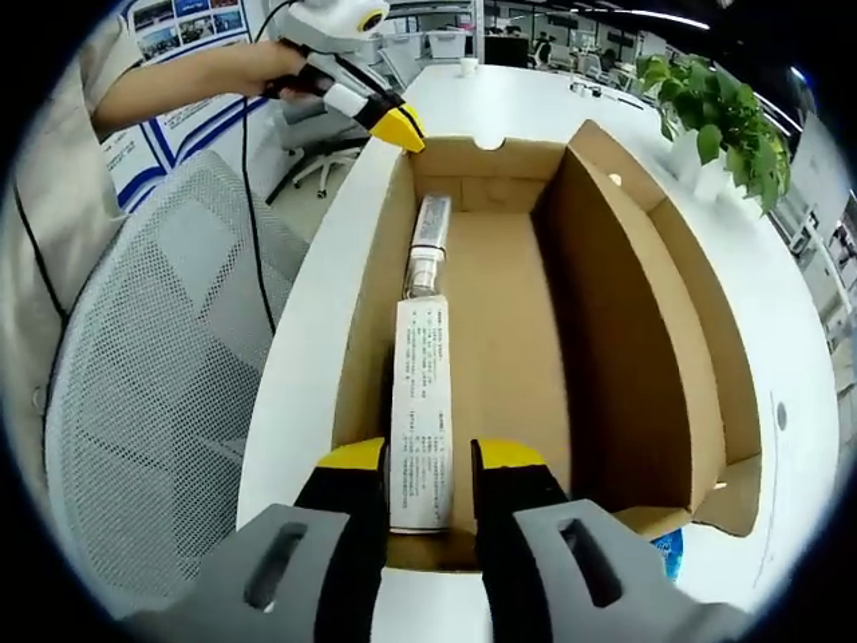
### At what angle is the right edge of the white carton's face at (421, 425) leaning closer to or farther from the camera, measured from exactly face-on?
Closer by 6°.

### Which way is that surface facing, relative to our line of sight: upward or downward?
Up.

